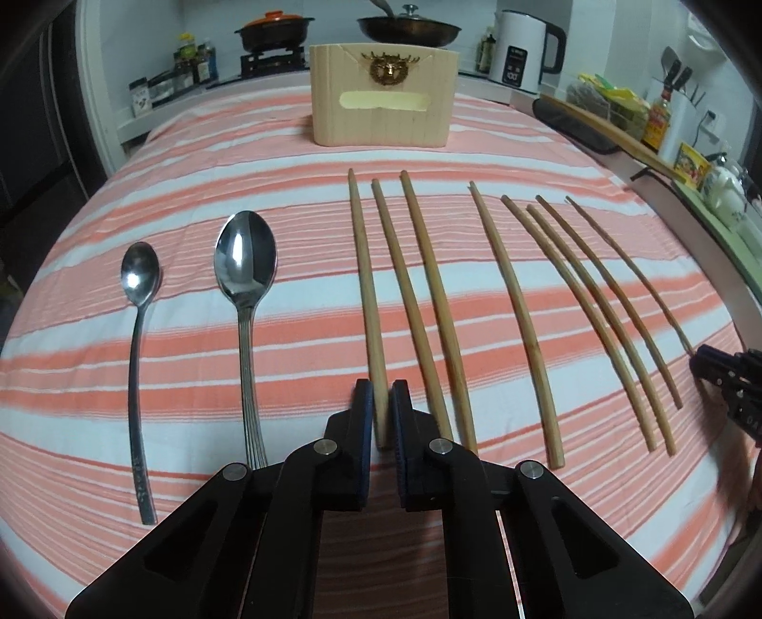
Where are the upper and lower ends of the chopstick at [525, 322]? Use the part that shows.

[469, 182] and [556, 468]

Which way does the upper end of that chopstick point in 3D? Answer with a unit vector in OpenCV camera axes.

[0.01, -0.79, 0.61]

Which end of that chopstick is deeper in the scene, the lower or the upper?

The upper end.

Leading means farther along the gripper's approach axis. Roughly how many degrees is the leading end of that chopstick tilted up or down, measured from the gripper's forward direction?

38° up.

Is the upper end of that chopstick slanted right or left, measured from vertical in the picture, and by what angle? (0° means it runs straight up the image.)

17° left.

